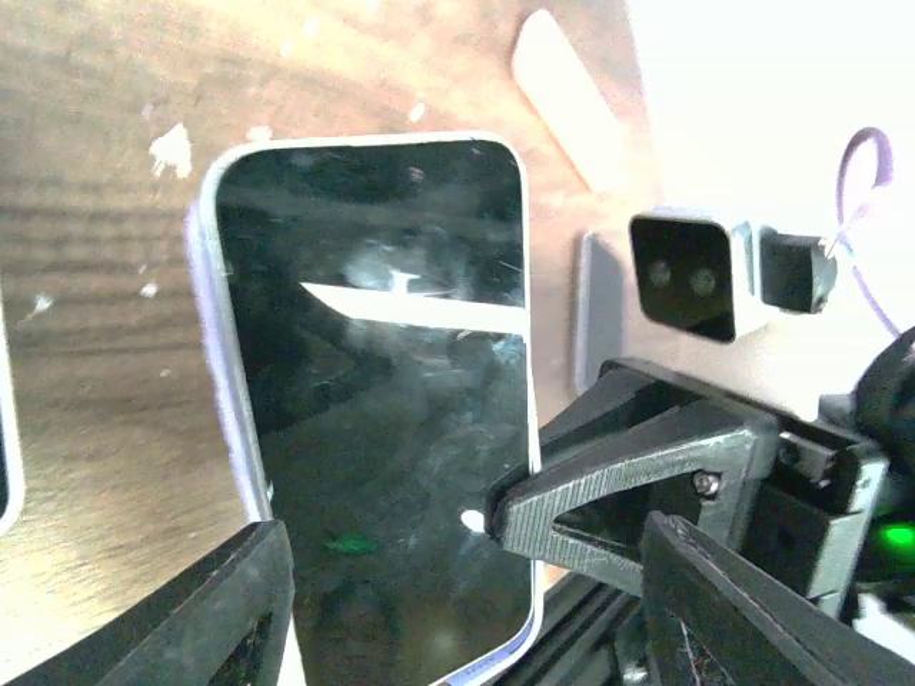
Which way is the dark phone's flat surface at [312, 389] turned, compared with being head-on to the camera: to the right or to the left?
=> Right
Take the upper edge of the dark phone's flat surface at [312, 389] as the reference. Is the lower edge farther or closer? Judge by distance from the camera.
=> Farther
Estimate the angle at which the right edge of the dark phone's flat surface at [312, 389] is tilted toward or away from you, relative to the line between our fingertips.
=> 33° away
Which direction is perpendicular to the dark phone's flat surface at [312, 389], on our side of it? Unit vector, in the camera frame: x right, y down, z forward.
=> (0.53, 0.21, -0.82)
